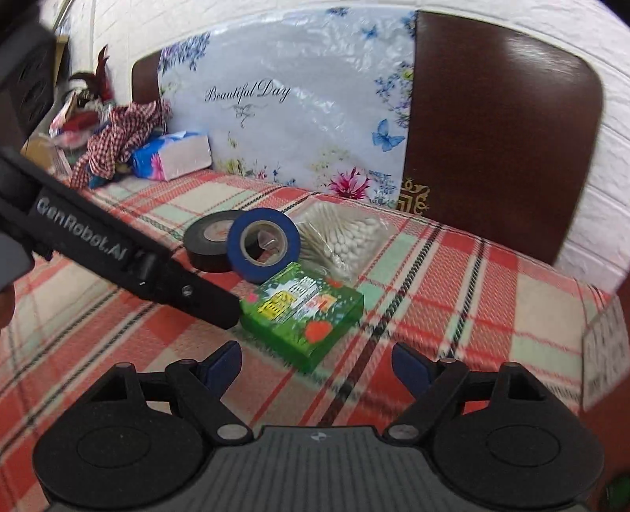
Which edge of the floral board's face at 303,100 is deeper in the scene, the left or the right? The left edge.
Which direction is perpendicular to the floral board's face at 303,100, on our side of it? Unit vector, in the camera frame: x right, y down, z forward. [-0.51, 0.45, -0.73]
